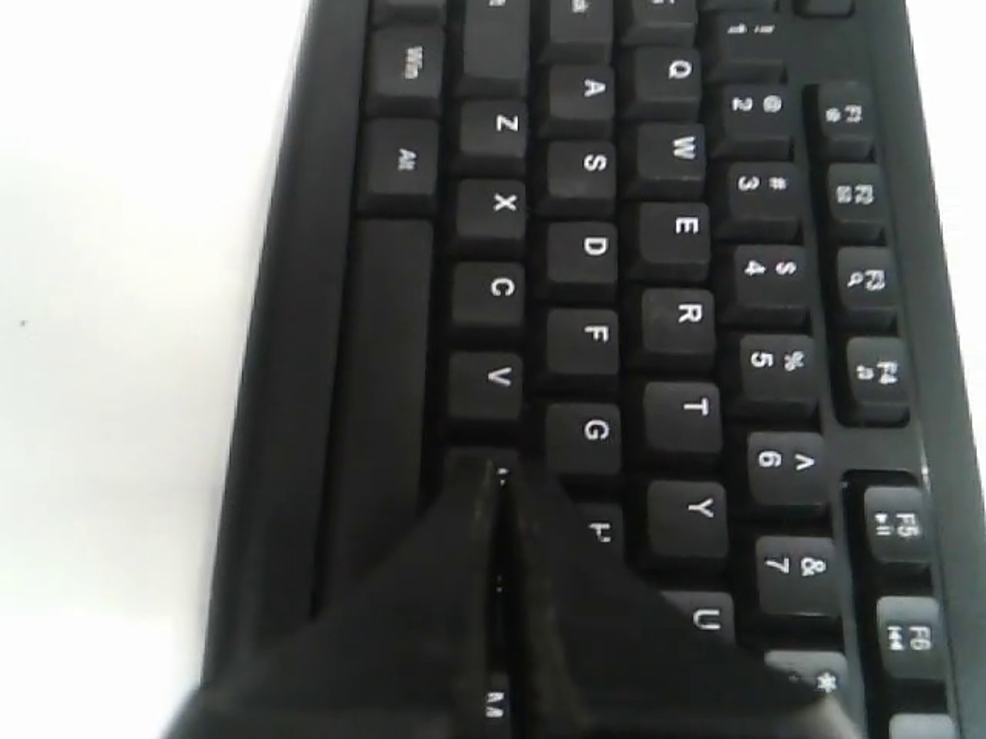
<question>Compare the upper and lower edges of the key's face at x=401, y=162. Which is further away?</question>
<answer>upper</answer>
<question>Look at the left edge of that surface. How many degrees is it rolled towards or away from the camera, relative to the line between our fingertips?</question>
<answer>6 deg away</answer>
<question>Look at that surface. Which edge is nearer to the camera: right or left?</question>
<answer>right</answer>
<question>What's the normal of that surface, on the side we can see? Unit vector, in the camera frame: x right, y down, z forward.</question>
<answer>(-0.08, -0.25, -0.96)</answer>
